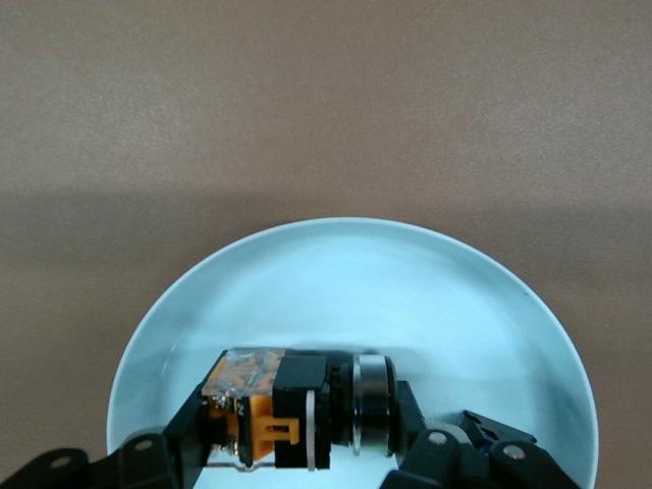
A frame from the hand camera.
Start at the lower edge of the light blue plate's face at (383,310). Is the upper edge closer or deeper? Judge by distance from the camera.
Closer.
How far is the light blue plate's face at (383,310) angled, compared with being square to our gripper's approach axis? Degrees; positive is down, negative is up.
5
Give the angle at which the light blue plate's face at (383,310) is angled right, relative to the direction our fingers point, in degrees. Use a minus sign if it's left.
-3
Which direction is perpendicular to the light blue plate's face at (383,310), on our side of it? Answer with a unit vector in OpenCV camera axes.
x=-0.06, y=0.16, z=-0.98
